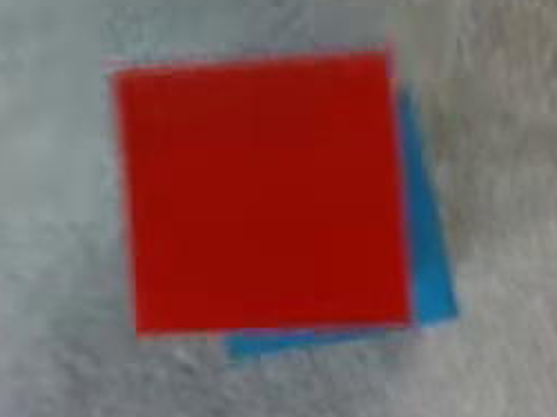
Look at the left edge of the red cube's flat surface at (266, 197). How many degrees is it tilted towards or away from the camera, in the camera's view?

1° away

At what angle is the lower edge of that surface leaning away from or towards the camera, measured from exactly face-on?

8° away

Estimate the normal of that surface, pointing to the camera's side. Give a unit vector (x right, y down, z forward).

[-0.01, 0.14, -0.99]

